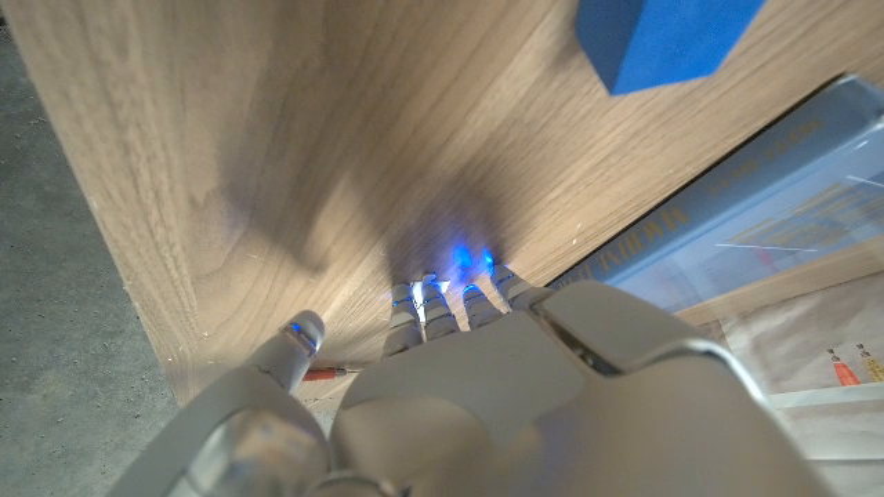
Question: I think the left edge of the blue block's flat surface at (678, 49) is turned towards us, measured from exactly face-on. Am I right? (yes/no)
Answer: Yes

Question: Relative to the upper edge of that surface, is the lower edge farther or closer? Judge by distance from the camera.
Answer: Farther

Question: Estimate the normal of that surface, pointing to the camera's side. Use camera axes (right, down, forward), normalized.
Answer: x=0.12, y=0.88, z=-0.45

